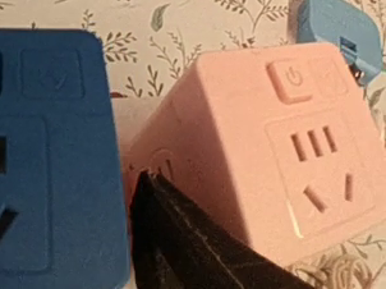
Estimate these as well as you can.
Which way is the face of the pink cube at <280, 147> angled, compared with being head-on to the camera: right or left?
Right.
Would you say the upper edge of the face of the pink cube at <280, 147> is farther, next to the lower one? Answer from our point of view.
Yes.
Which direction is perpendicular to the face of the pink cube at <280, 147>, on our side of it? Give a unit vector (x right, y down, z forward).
x=0.42, y=-0.41, z=-0.81
